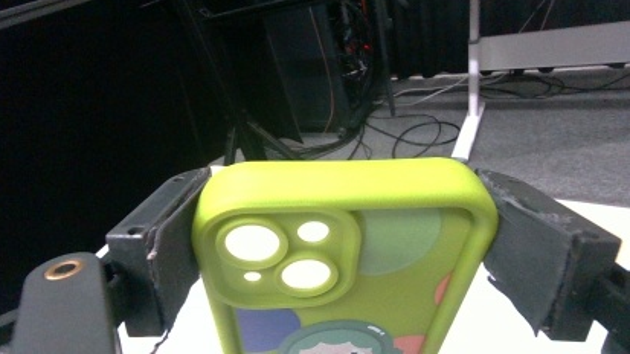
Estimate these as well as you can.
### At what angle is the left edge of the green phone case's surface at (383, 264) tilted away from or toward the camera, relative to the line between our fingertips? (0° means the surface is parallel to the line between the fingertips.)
3° toward the camera.

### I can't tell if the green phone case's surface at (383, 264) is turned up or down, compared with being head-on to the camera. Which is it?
Down.

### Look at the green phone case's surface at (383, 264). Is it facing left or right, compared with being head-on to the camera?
Right.

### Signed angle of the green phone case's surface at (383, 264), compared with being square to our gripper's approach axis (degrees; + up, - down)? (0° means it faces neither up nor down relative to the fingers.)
-12

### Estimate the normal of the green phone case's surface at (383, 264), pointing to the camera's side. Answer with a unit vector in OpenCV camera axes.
[0.08, 0.51, -0.86]

